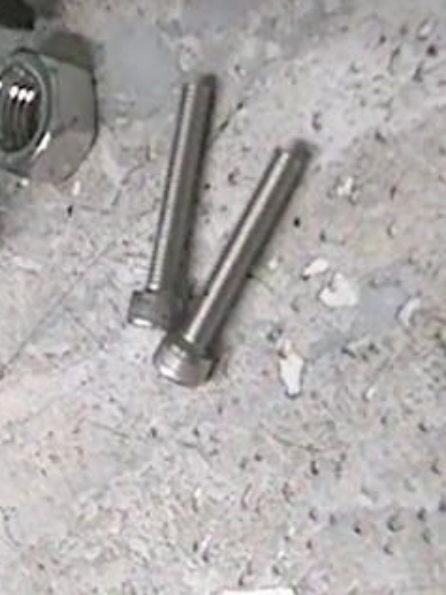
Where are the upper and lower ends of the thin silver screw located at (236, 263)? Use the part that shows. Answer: (301, 141) and (173, 382)
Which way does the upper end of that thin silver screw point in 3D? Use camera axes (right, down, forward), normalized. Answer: (0.48, -0.85, -0.23)
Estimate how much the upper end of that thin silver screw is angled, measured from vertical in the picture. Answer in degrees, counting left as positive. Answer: -28
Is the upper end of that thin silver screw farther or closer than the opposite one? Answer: Closer
